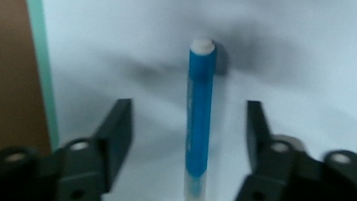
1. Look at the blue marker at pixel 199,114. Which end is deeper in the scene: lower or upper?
lower
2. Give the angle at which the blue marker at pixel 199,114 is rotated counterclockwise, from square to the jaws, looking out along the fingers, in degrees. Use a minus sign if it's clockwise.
-5
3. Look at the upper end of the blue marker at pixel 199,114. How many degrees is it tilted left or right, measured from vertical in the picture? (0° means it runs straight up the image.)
right by 4°
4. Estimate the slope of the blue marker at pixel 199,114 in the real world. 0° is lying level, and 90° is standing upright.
2°
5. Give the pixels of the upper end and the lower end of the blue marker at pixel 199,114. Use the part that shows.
204,39 and 192,200
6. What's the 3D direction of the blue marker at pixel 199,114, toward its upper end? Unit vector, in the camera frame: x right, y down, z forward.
x=0.03, y=-0.80, z=-0.60
